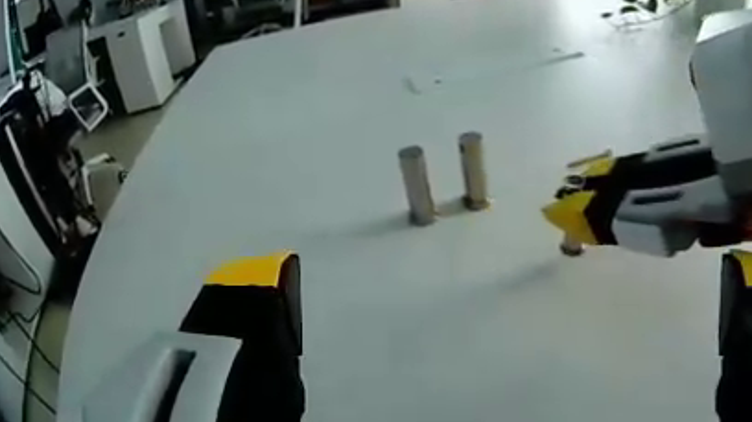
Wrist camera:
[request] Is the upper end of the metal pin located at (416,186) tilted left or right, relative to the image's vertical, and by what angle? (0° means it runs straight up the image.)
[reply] 12° left
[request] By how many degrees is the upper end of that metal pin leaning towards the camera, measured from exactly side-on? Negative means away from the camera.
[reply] 35
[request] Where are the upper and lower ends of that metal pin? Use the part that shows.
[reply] (409,147) and (425,224)
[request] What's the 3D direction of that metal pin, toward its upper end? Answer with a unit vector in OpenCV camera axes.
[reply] [-0.22, -0.77, -0.60]
